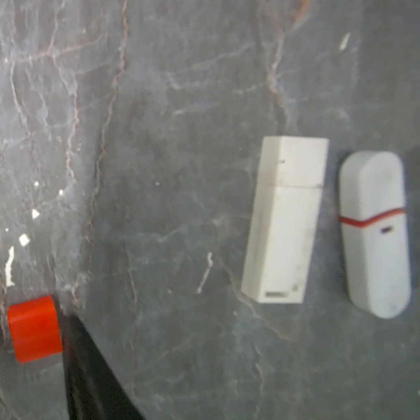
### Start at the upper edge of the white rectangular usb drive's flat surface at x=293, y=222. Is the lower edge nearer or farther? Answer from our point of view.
Farther.

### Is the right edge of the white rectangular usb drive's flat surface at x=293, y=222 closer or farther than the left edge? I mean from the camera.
Farther.

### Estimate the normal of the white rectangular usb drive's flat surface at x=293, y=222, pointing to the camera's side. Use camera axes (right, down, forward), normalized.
[0.61, 0.21, -0.77]

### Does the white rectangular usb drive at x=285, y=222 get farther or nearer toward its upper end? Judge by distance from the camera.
Nearer.

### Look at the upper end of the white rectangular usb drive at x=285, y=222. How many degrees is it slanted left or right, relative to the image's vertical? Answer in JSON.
{"direction": "right", "degrees": 9}

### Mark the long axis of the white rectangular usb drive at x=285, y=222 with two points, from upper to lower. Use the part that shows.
x=299, y=136 and x=272, y=307

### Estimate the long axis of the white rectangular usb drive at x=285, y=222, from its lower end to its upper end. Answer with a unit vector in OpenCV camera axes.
[0.14, -0.98, -0.16]

